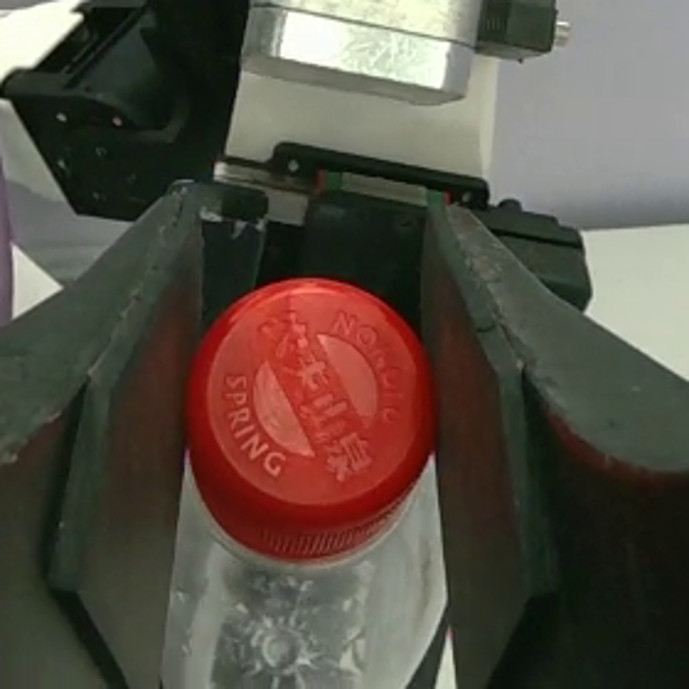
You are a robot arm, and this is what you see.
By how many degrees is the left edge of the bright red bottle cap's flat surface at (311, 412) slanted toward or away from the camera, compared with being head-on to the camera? 3° toward.
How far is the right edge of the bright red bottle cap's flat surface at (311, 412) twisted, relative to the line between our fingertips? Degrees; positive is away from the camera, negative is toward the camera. 4
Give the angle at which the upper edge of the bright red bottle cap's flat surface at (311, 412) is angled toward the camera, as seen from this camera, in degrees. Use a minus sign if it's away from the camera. -18
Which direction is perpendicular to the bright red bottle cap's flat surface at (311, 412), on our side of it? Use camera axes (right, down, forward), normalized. (0.08, -0.37, -0.93)
